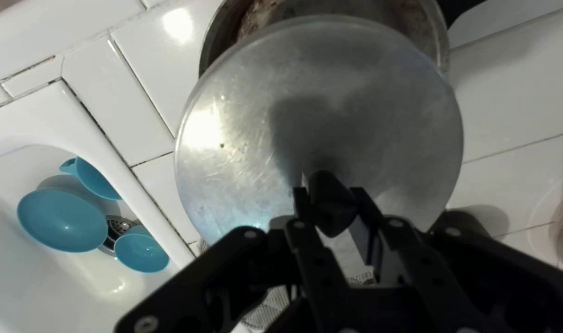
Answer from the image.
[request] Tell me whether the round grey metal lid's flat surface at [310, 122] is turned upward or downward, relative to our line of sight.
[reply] Downward.
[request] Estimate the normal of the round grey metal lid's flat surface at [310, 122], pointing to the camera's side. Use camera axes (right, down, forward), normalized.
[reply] (0.02, 0.46, -0.89)
